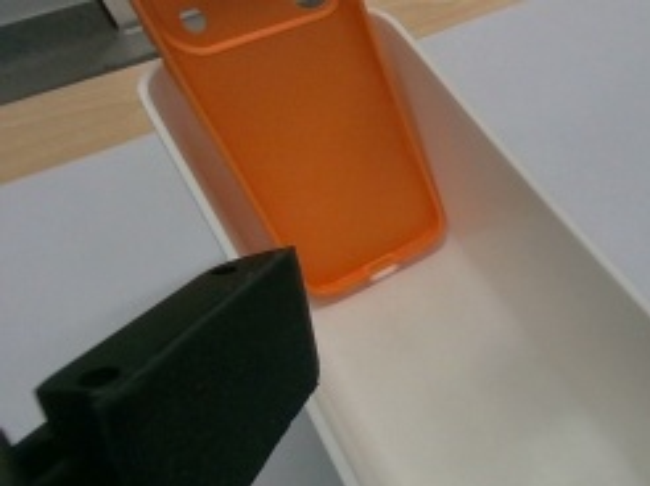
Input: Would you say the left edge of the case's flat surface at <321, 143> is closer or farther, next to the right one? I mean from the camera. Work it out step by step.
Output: Normal (right, down, forward): x=0.19, y=0.30, z=-0.93
Result: closer
